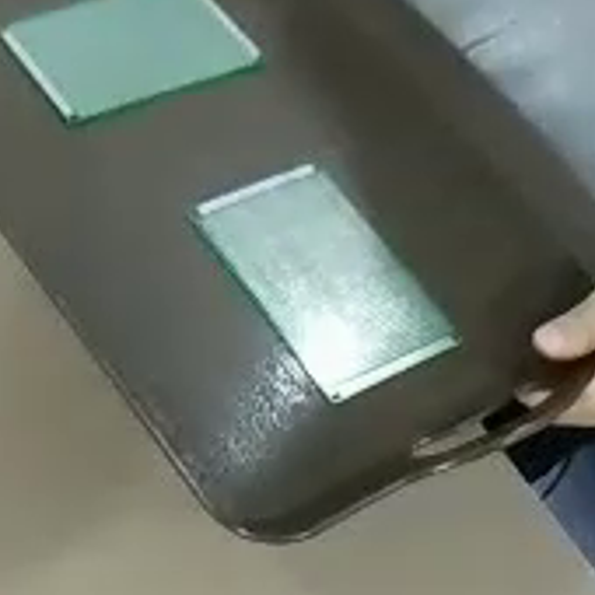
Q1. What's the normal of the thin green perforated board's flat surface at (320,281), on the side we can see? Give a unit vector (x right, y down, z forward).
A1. (0.23, -0.60, -0.77)

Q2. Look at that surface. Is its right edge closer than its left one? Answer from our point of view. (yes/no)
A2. No.

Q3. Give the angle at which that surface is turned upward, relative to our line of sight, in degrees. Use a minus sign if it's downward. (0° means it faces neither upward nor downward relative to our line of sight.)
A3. 39

